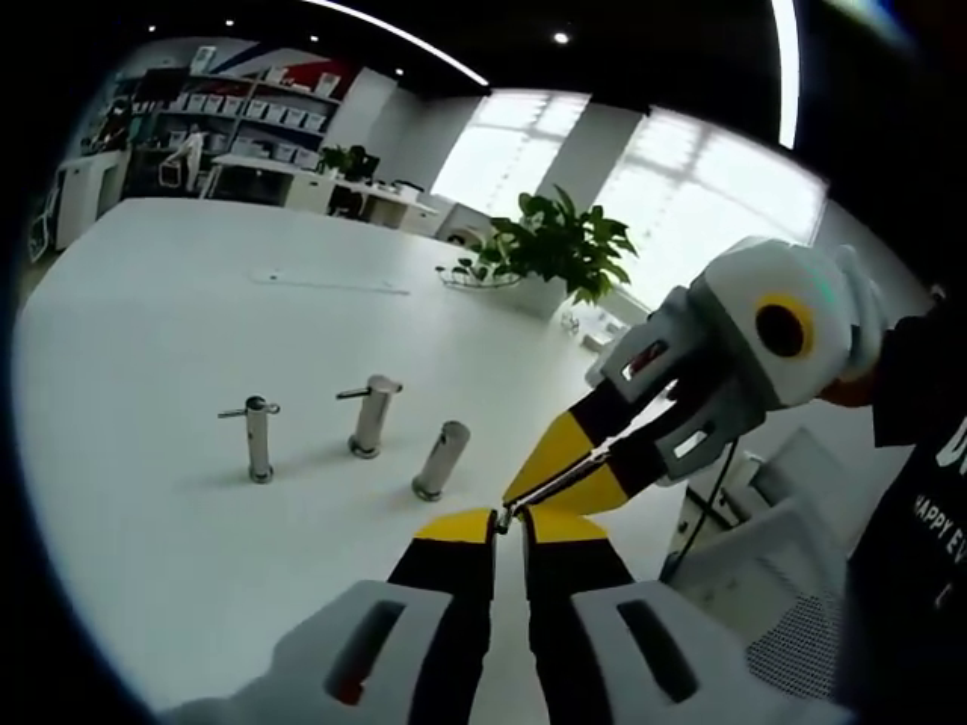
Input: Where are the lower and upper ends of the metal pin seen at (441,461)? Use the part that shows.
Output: (422,498) and (461,423)
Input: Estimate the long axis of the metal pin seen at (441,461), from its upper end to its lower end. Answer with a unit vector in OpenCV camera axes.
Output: x=-0.43, y=0.81, z=0.39
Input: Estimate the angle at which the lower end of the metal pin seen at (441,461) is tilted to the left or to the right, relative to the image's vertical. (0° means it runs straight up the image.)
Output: Left by 28°.
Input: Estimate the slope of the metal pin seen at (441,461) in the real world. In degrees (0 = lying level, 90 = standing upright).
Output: 89°.
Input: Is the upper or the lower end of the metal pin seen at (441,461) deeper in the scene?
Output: Lower.
